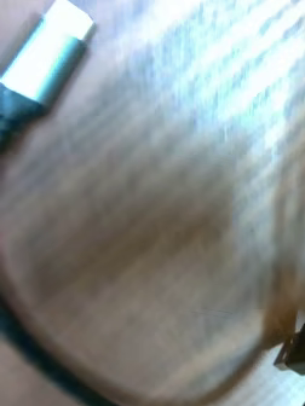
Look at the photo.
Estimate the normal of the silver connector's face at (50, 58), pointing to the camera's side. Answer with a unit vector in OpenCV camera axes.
(-0.12, 0.08, -0.99)

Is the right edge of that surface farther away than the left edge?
Nope

